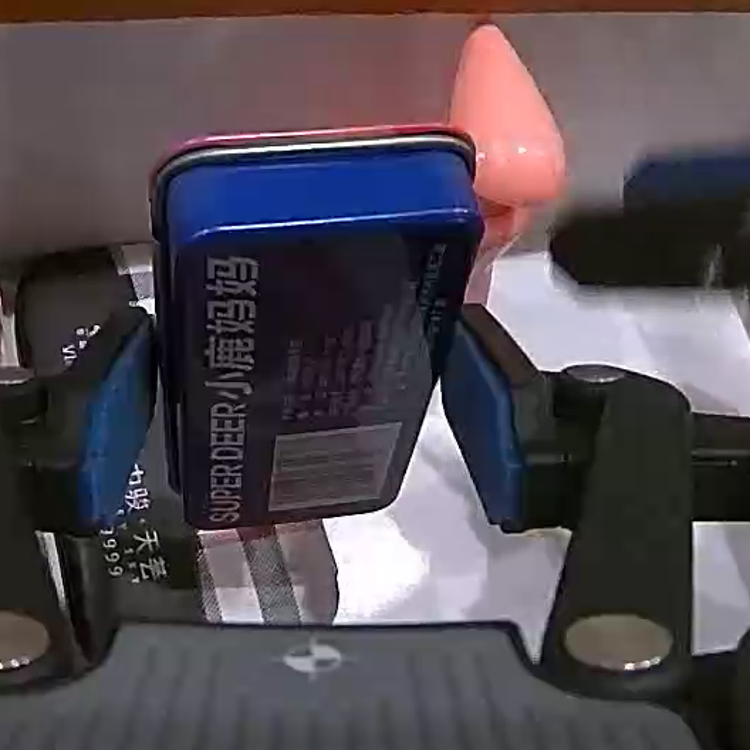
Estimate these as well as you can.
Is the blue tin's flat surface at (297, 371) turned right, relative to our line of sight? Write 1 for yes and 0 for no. 1
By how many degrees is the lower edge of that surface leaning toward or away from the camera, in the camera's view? Away by 50 degrees.
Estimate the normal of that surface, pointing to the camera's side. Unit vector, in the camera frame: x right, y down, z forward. [0.23, 0.76, -0.61]
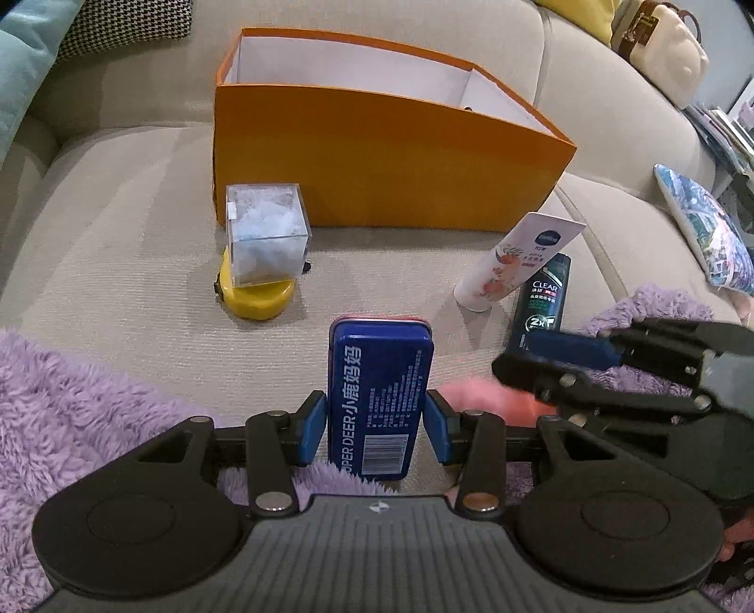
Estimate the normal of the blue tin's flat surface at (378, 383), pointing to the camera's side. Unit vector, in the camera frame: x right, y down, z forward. [0.08, 0.19, -0.98]
